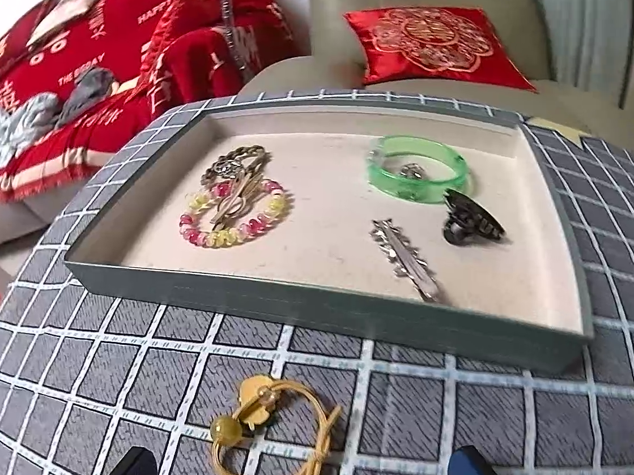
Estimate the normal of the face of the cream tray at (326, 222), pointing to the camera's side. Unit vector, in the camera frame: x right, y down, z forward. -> (-0.11, -0.74, -0.67)
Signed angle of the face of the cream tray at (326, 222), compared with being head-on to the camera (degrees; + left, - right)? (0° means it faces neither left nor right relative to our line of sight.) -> 8
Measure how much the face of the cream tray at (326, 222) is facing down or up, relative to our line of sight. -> up by 50 degrees
